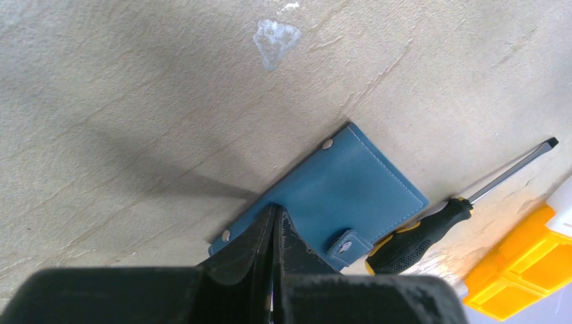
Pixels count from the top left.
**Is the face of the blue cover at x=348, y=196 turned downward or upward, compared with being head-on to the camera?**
downward

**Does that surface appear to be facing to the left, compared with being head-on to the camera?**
no

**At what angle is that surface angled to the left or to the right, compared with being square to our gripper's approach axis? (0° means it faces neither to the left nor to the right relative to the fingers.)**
9° to the right

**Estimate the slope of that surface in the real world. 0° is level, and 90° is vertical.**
18°

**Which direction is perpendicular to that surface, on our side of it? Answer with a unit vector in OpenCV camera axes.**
x=0.15, y=0.51, z=-0.85

